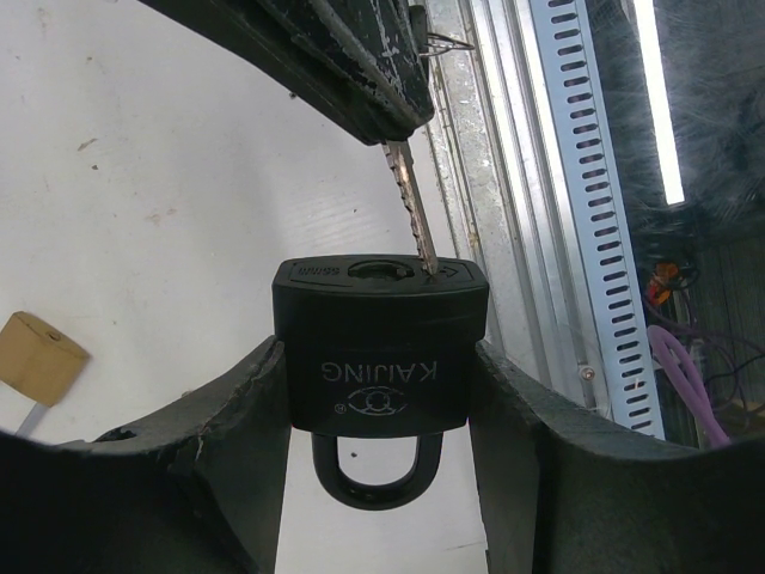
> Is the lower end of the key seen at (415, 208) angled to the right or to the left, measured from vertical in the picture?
to the right
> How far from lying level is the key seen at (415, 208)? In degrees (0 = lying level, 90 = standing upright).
12°
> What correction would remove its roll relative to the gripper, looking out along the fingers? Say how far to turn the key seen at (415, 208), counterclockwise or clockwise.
turn it 20° clockwise
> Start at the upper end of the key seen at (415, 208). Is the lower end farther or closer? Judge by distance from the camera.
farther
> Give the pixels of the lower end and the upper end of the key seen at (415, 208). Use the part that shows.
(434, 275) and (394, 139)
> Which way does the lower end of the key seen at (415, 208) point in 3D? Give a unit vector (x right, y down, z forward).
[0.30, 0.90, 0.31]
